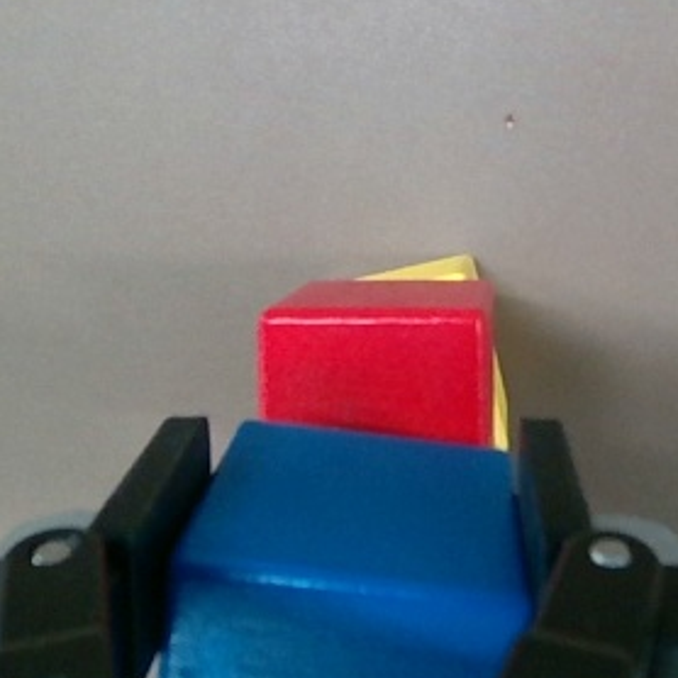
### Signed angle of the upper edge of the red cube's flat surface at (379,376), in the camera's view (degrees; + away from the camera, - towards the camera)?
-12

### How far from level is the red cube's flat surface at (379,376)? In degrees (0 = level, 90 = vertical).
4 degrees

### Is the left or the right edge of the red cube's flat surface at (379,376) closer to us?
the right edge

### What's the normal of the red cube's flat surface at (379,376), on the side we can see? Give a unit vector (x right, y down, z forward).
x=-0.23, y=0.16, z=-0.96

